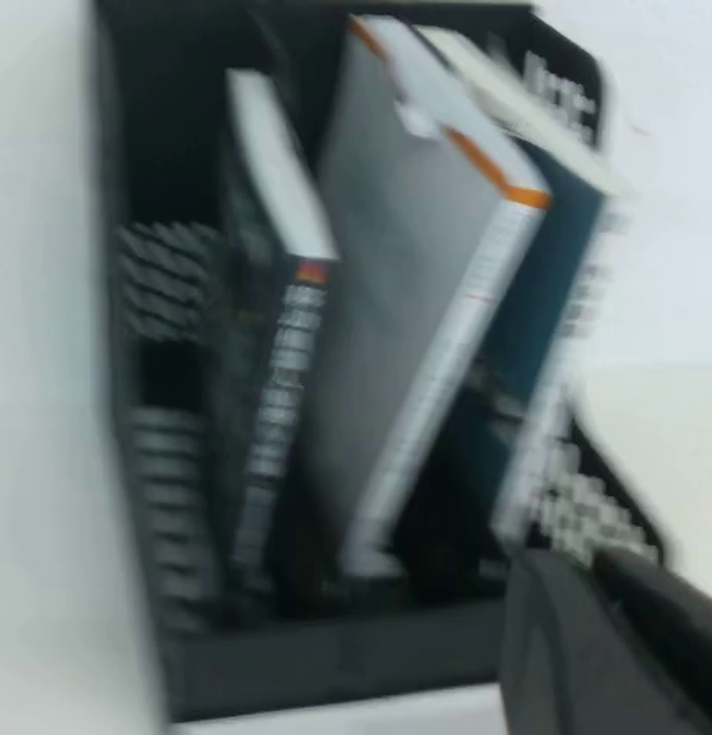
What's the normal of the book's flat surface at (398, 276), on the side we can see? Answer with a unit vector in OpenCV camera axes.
[-0.90, -0.05, -0.44]
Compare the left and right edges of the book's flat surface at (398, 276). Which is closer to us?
Right.
